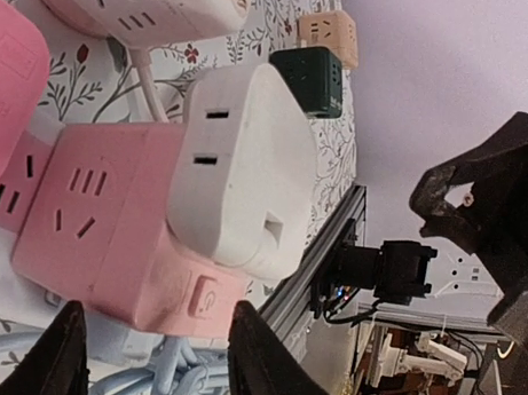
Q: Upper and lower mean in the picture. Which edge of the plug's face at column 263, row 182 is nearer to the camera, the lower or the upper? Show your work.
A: Normal (right, down, forward): (0.89, 0.09, -0.44)
Result: Upper
